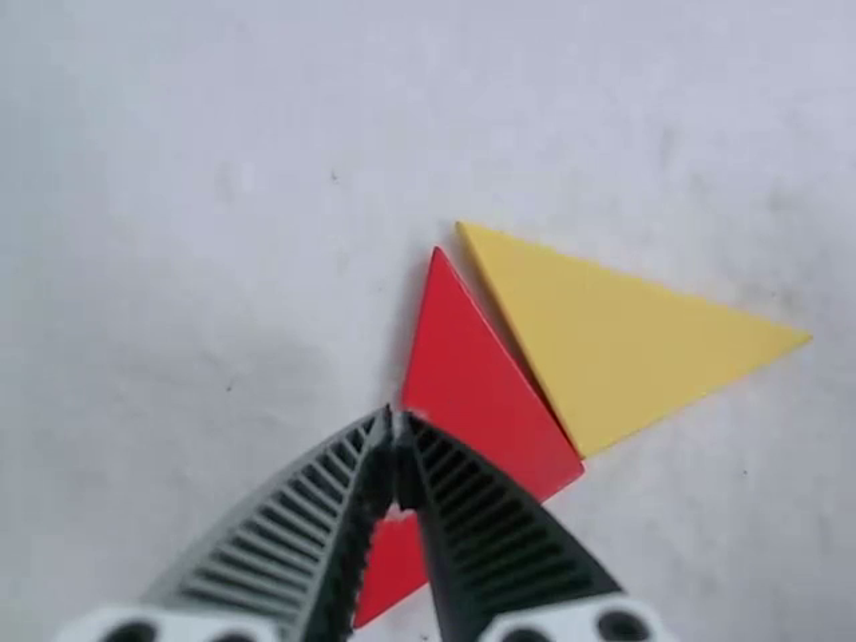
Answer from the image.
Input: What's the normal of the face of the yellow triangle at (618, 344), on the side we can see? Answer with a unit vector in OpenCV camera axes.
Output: (0.03, -0.14, -0.99)
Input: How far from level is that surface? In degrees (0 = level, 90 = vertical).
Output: 3 deg
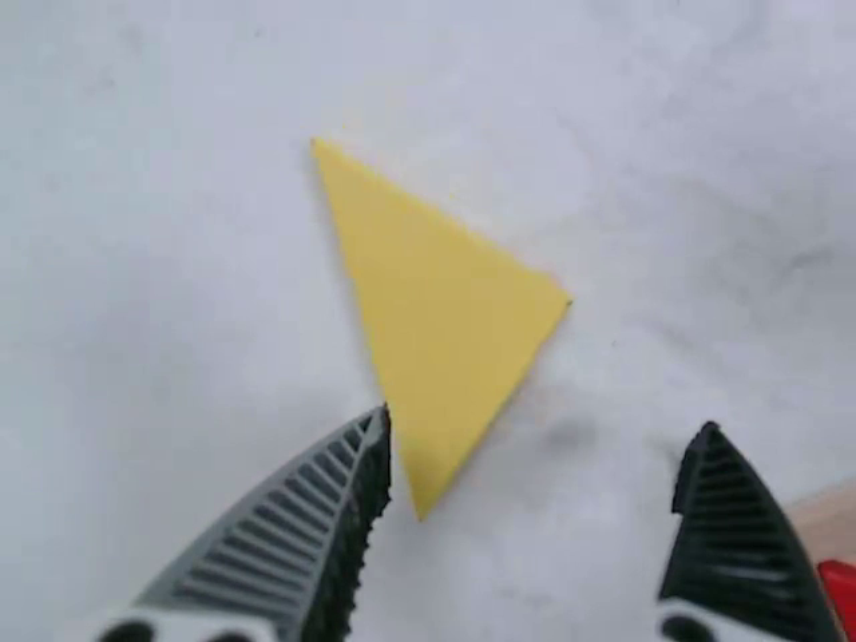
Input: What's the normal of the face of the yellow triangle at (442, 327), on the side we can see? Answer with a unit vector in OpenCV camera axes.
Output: (-0.18, 0.21, -0.96)
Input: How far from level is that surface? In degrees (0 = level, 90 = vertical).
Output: 1 deg
